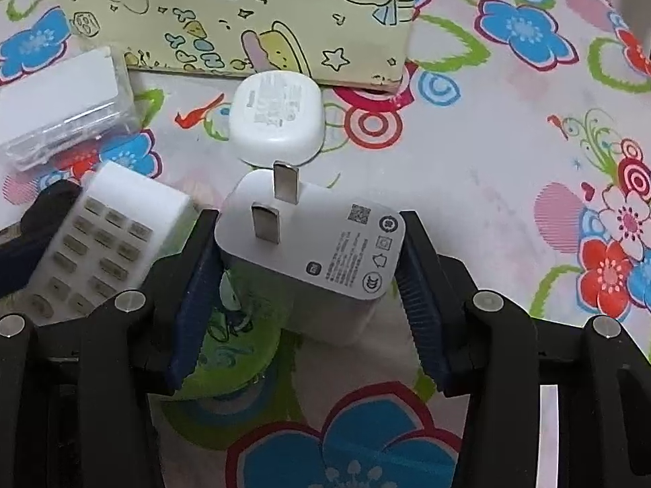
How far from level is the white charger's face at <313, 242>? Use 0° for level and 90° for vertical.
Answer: 3°.
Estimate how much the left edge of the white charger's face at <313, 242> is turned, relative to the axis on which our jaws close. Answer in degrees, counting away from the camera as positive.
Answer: 1
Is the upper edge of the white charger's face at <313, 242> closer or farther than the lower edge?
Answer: Farther.
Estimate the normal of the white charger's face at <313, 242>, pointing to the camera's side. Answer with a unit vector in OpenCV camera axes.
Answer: [0.02, -0.38, -0.92]
